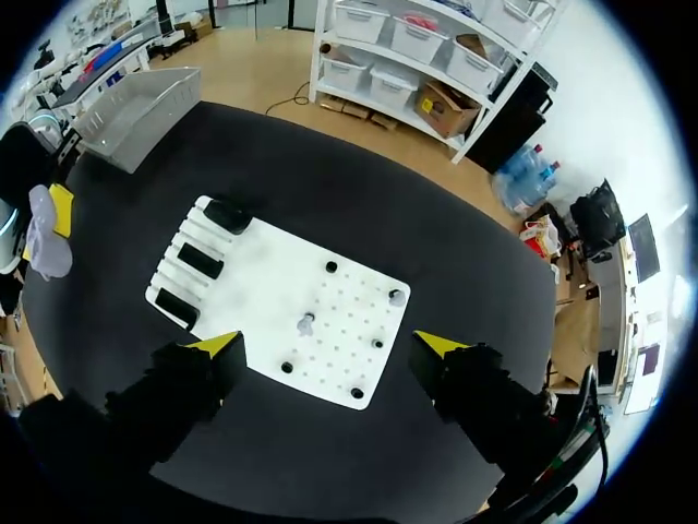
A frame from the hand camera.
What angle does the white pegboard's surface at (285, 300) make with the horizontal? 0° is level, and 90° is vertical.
0 degrees
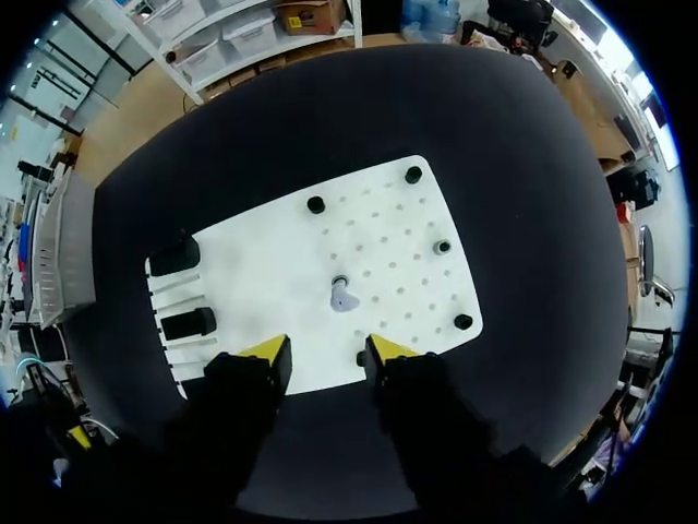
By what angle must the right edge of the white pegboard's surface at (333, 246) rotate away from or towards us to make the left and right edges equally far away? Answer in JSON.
{"turn": "away", "degrees": 6}
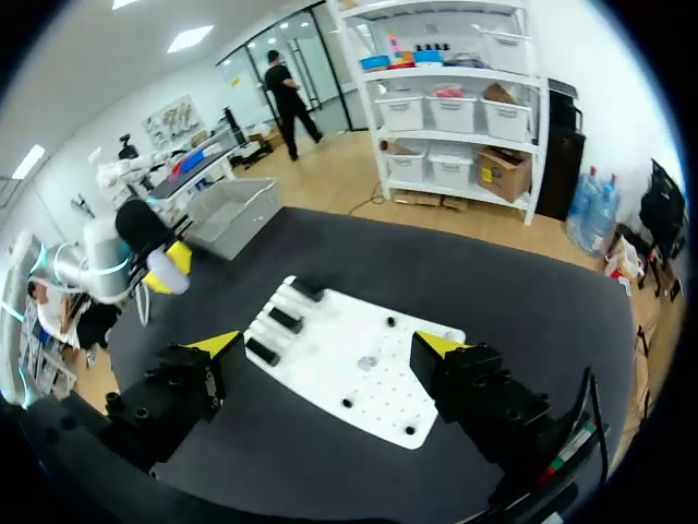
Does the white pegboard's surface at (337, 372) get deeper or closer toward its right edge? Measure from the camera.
closer
